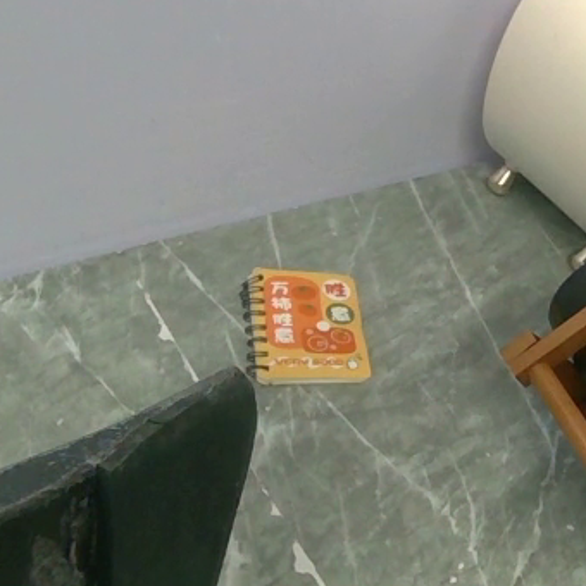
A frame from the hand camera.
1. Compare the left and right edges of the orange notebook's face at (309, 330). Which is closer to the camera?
The left edge.
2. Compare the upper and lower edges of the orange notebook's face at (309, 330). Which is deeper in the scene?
The upper edge.
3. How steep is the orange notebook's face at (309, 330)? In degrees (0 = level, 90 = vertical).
3 degrees.
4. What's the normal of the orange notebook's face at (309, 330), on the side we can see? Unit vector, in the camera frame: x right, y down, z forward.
[0.16, -0.68, -0.72]
